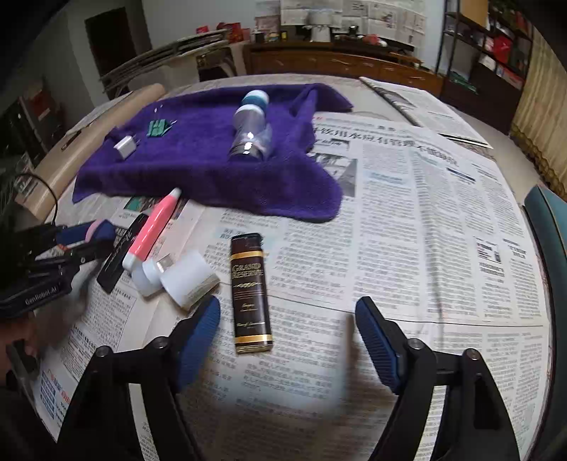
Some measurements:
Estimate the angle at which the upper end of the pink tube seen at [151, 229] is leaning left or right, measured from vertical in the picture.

right by 31°

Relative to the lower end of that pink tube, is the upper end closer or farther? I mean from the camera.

farther

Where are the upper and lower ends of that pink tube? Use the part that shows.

[179, 188] and [128, 271]

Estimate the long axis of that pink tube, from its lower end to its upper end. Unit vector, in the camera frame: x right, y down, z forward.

x=0.29, y=-0.80, z=0.53

